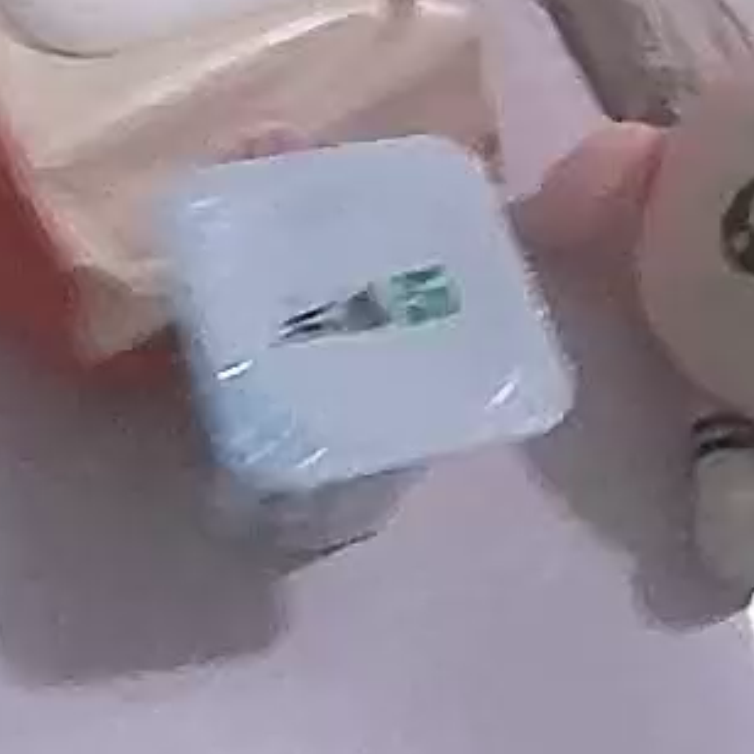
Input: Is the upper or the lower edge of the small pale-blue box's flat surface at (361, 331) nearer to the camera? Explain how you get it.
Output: Normal (right, down, forward): (0.22, -0.46, -0.86)
Result: The lower edge.
